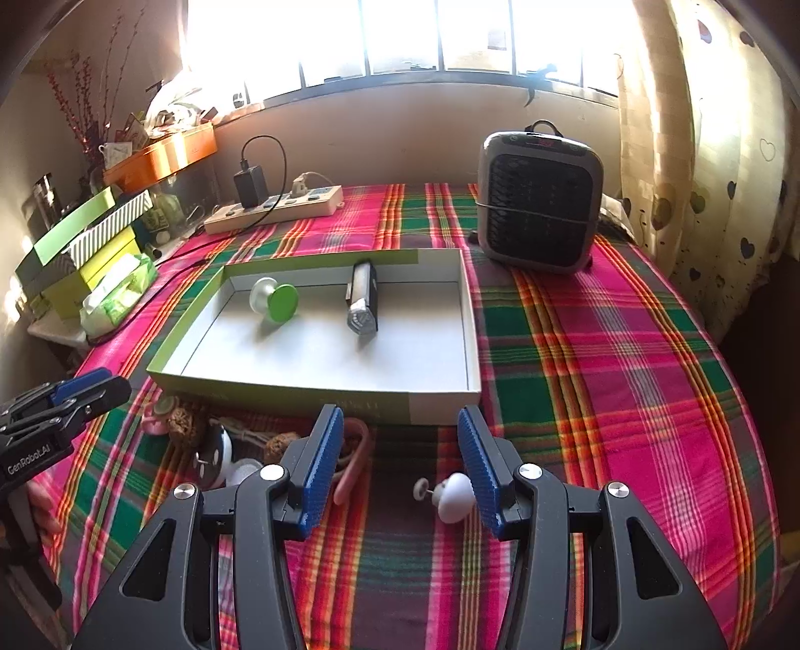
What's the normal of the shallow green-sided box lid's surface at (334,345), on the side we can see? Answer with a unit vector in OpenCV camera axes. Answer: [-0.08, -0.72, -0.69]
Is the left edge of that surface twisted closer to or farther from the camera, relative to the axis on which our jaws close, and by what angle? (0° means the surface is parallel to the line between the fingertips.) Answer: 5° farther
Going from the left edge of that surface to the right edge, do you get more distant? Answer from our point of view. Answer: Nope
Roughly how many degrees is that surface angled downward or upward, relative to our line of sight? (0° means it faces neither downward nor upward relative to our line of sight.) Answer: 44° up
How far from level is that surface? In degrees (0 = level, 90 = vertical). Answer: 1°
